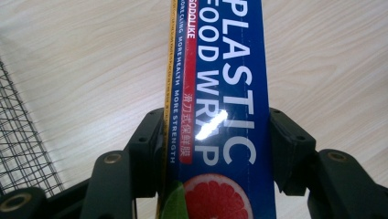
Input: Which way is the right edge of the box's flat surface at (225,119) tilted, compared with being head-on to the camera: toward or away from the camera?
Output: away from the camera
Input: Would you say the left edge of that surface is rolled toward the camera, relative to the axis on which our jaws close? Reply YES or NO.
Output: YES
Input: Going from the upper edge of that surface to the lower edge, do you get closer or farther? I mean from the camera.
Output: closer
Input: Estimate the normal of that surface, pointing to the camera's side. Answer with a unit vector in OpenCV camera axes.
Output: [0.16, -0.28, -0.95]
